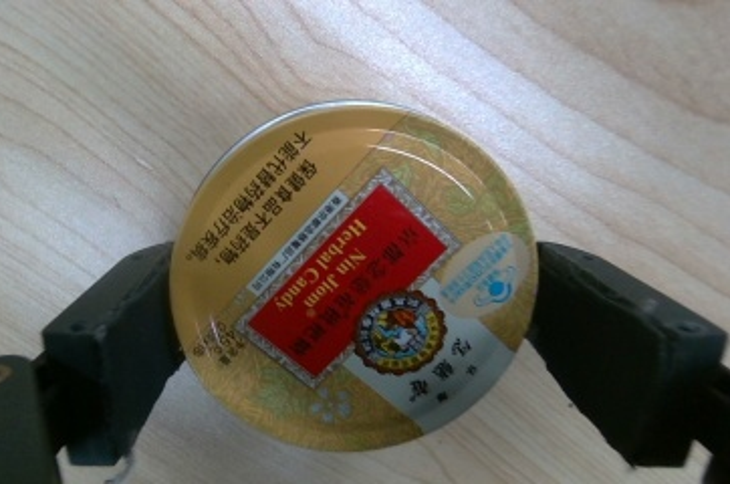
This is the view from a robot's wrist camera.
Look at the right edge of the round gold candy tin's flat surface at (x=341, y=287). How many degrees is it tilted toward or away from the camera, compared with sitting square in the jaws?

2 degrees away from the camera

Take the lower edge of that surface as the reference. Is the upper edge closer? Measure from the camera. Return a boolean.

true

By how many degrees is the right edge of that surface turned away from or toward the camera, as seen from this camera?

5 degrees away from the camera

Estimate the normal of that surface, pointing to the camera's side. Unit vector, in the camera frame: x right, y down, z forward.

[0.13, 0.27, -0.95]

